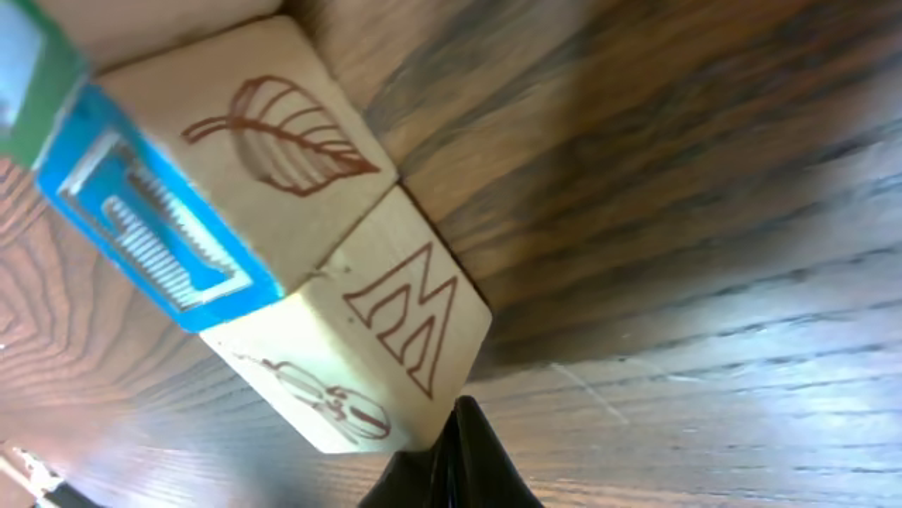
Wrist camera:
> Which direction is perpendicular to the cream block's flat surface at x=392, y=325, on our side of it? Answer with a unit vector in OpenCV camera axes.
(0.75, -0.22, -0.62)
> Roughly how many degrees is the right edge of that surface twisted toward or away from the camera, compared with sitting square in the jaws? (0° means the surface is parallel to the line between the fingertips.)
Away by 49 deg
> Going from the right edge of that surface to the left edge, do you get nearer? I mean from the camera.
Yes
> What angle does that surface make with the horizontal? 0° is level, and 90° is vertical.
88 deg
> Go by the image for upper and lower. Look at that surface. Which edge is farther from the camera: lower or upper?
Upper
